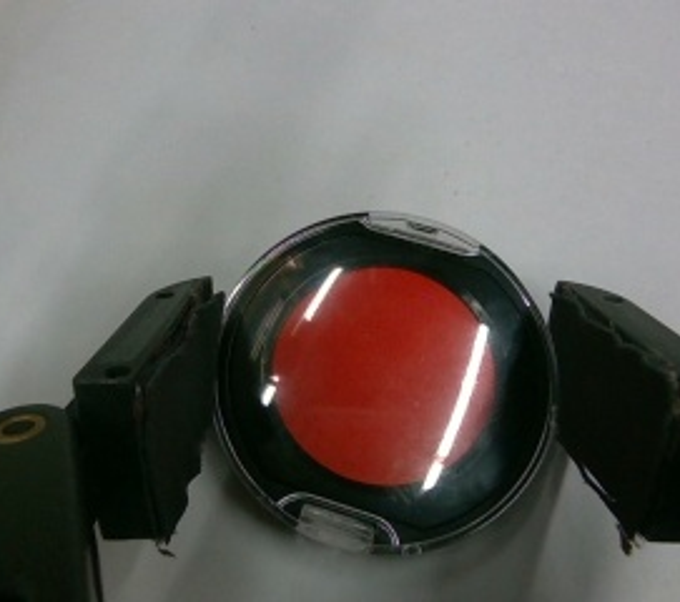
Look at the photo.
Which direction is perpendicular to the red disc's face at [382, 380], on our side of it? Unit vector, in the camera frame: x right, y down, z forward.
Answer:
[0.05, -0.39, -0.92]
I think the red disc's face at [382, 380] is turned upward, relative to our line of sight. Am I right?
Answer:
yes
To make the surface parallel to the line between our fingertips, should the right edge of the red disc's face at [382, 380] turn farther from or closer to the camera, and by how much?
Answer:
turn it 2° closer to the camera
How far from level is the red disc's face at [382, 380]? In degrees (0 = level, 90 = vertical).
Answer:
3°
